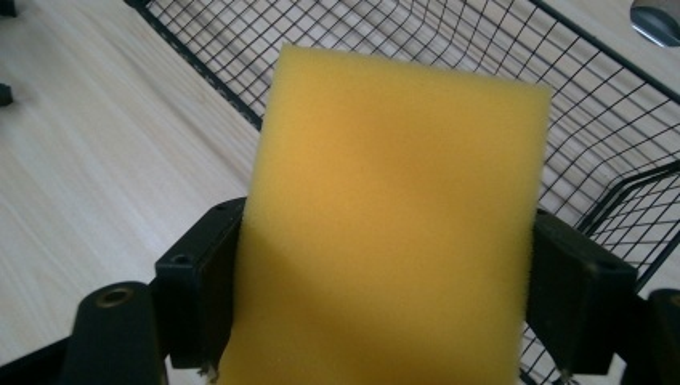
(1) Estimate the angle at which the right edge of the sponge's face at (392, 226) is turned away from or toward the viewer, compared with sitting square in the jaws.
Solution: Toward the viewer by 2 degrees
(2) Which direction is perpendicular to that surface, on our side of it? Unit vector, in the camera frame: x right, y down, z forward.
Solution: [-0.03, -0.06, -1.00]
